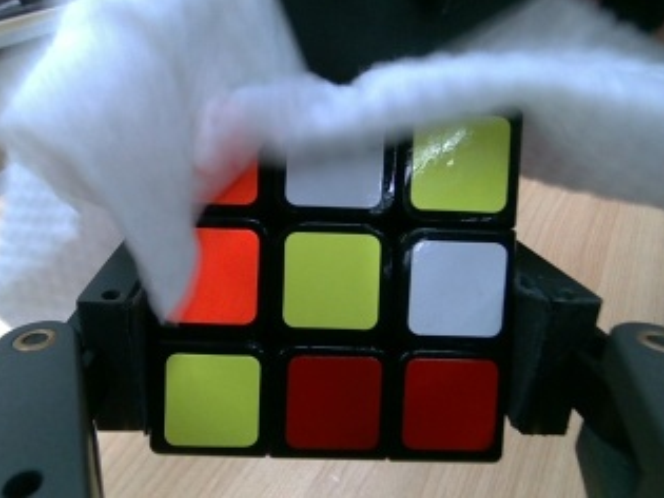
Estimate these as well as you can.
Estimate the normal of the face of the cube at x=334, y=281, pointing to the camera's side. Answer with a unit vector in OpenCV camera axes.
[0.08, 0.02, -1.00]
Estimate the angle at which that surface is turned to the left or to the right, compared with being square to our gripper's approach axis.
to the left by 4°
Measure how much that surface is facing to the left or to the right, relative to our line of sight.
to the right by 5°
